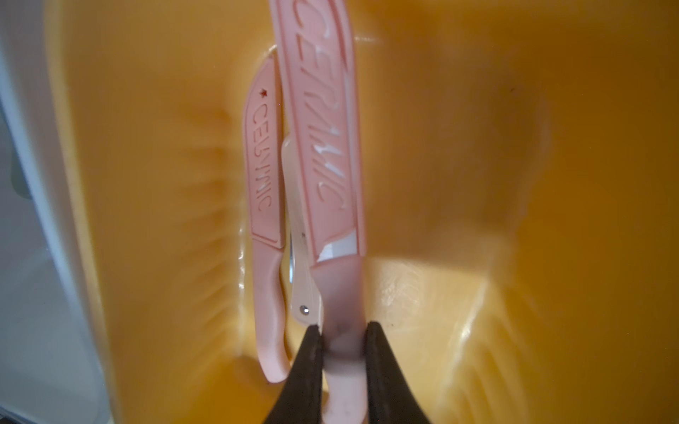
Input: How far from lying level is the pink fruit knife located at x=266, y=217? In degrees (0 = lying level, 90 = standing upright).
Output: 1 degree
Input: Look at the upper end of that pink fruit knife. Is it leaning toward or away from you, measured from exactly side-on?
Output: toward
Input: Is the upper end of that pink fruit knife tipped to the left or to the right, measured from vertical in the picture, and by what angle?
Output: 2 degrees left
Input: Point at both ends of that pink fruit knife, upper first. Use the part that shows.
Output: x=261, y=55 and x=271, y=383
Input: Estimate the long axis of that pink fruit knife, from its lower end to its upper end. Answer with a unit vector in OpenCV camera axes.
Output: x=0.05, y=-0.96, z=-0.27
